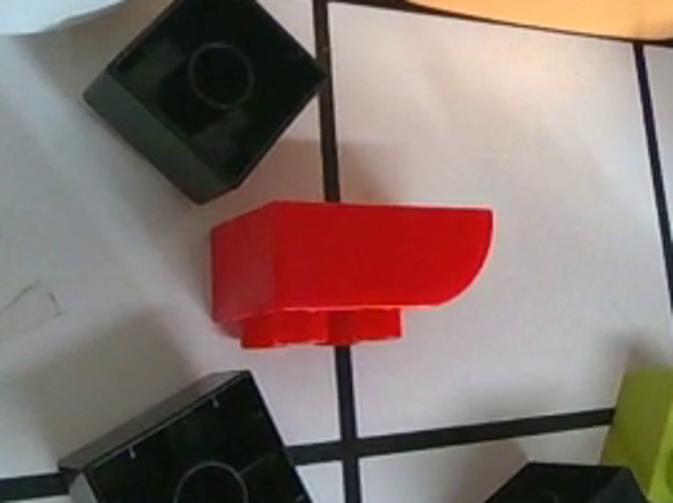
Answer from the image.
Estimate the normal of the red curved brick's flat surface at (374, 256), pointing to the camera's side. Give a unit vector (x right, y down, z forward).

x=0.44, y=-0.12, z=-0.89

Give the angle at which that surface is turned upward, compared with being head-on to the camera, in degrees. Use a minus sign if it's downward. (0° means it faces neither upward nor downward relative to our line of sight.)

8

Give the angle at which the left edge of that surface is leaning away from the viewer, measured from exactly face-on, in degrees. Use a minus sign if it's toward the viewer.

-28

